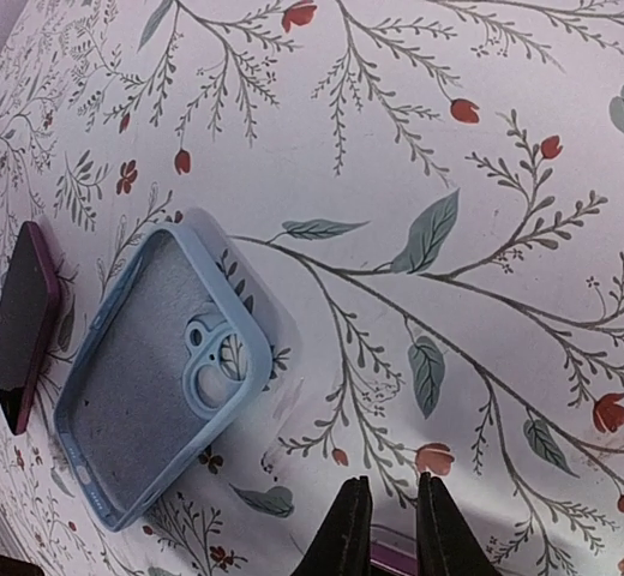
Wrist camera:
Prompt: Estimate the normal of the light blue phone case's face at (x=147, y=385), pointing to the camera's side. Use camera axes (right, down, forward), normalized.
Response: x=-0.48, y=-0.02, z=-0.88

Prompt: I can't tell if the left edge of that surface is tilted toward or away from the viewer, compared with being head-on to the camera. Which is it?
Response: Away

